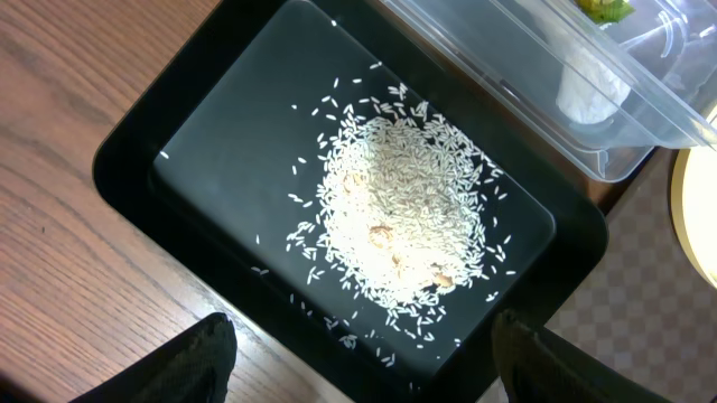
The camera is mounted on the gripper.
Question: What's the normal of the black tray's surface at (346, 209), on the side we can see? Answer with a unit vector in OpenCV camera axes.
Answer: x=0.02, y=0.06, z=-1.00

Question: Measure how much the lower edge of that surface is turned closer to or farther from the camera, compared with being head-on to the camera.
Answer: Farther by 5°

